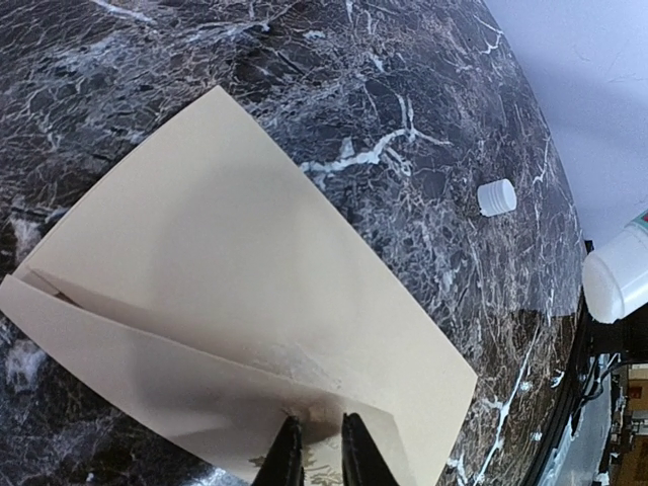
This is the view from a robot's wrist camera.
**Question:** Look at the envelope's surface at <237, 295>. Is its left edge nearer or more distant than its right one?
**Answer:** Nearer

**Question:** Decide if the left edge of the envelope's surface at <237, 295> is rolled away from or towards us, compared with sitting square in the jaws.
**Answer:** Towards us

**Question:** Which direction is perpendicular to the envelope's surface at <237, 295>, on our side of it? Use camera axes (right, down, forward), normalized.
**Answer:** (0.61, -0.19, -0.77)

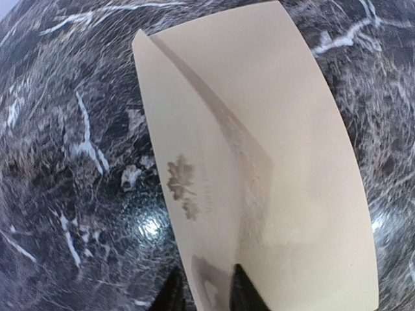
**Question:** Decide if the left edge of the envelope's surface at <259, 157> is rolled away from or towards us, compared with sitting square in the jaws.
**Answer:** Away from us

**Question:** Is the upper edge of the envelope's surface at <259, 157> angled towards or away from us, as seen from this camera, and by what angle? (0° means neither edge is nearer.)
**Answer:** Away from us by 8°

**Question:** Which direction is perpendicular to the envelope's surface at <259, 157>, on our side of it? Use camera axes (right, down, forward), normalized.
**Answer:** (-0.17, -0.14, -0.98)

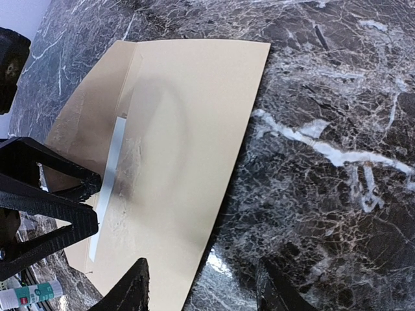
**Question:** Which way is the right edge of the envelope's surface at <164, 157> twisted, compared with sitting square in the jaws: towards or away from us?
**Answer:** Towards us

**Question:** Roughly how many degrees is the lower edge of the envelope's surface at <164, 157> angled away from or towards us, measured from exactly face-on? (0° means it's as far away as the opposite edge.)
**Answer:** Towards us by 5°

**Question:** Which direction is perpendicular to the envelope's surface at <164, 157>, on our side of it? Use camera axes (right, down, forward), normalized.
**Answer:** (-0.46, -0.07, -0.89)

